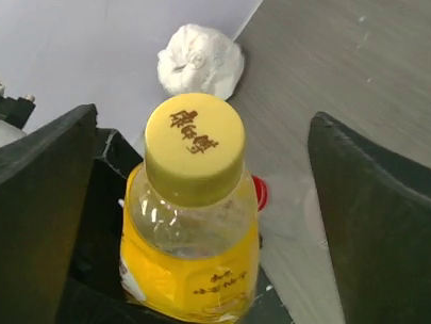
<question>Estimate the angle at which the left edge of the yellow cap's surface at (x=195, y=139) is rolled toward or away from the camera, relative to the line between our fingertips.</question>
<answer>toward the camera by 4°</answer>
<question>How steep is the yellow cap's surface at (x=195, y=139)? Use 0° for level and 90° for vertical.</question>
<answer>51°</answer>
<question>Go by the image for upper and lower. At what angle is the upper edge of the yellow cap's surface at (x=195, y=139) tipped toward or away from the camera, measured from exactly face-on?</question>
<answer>away from the camera by 22°</answer>
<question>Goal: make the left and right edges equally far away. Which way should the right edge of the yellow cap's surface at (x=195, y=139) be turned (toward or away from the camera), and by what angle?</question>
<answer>turn it toward the camera by 3°</answer>
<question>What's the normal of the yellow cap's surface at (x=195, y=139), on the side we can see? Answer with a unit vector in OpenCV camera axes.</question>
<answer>(0.08, -0.32, -0.94)</answer>
